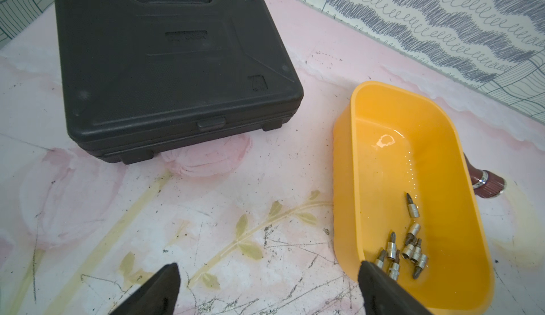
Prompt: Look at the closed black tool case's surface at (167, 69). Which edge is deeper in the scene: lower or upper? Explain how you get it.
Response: Normal (right, down, forward): [0.25, -0.36, -0.90]
Result: The upper edge

